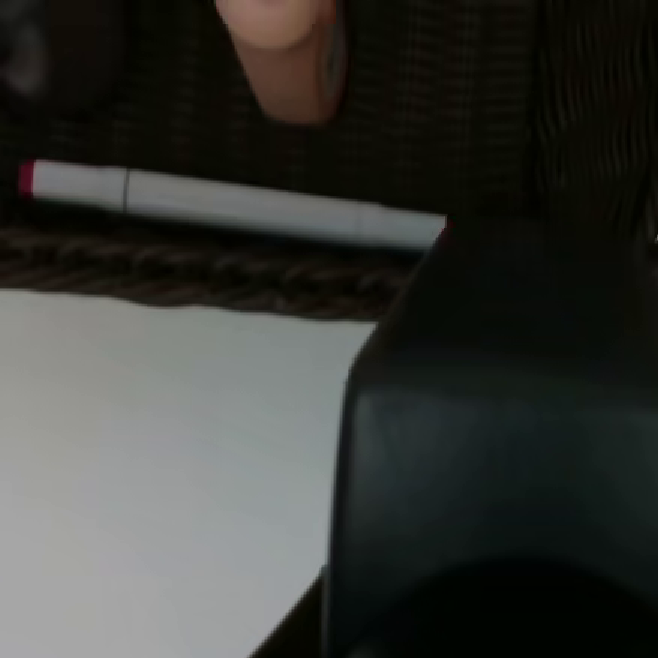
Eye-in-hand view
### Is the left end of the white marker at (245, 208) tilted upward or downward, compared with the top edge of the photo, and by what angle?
Up by 8 deg

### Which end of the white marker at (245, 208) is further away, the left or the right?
Left

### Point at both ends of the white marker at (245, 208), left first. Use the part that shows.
(20, 175) and (443, 237)

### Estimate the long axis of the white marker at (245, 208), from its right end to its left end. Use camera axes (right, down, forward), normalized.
[-0.99, -0.13, 0.11]

